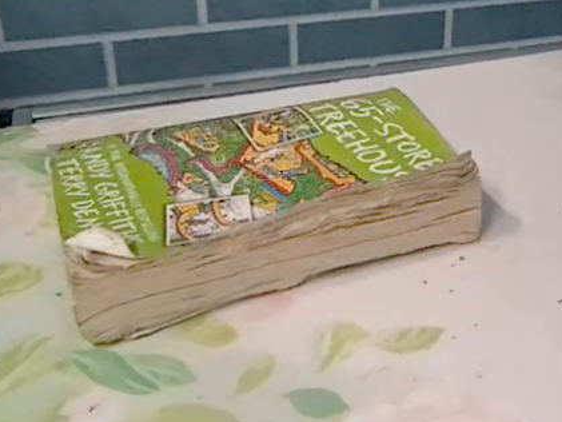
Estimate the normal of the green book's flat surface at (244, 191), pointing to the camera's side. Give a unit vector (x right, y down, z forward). (-0.05, -0.83, -0.55)
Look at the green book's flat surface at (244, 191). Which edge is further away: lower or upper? the upper edge
